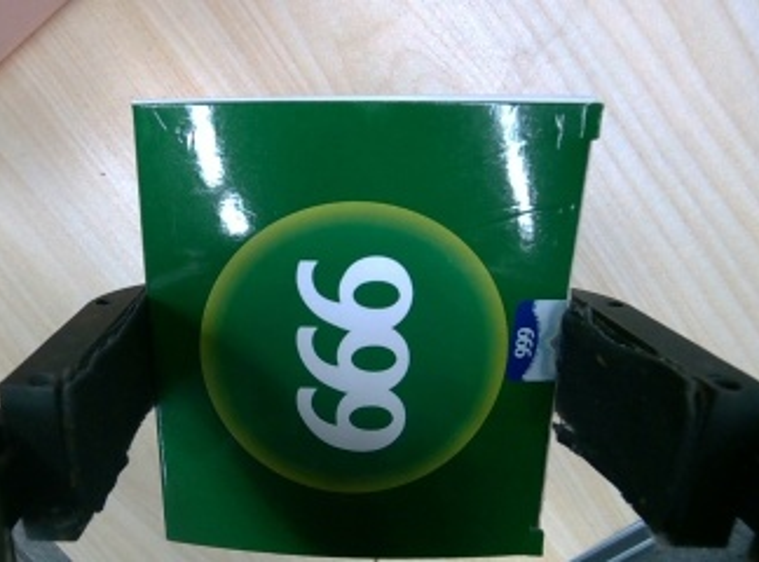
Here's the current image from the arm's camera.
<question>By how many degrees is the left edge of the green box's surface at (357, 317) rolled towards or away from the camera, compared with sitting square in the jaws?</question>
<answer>5 deg away from the camera.</answer>
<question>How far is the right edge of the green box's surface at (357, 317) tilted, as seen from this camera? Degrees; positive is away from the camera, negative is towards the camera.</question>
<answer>1</answer>
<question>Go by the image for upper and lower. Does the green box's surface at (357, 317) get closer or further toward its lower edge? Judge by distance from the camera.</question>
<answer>Further.</answer>
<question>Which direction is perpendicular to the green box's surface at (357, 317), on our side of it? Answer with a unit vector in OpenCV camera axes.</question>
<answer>[0.06, 0.23, -0.97]</answer>
